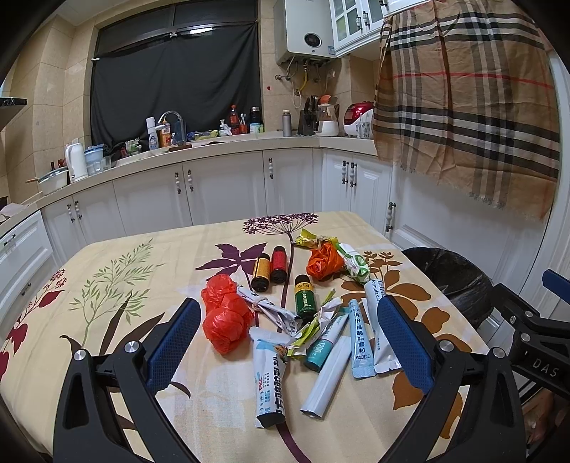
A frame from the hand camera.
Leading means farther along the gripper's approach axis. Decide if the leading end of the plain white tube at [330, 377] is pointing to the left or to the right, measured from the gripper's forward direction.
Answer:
to the right
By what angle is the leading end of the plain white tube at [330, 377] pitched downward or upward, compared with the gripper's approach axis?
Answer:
8° upward
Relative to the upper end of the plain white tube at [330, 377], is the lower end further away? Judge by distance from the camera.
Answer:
no
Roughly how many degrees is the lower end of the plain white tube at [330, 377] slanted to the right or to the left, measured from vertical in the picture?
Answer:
25° to the left
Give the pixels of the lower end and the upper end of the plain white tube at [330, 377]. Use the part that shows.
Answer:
[309, 416] and [347, 335]
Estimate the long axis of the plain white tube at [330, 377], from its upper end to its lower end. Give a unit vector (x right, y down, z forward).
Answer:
[-0.47, 0.32, -0.82]
